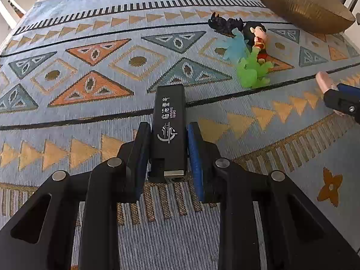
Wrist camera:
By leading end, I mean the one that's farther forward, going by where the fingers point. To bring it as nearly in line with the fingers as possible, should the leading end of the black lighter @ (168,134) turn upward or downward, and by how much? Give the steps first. Ends: upper (170,84); lower (166,183)
Axis, lower to upper (right, down, forward): (-0.01, -0.84, 0.55)
Fingers: (-0.07, -0.54, 0.84)
Result: turn it down by 24 deg
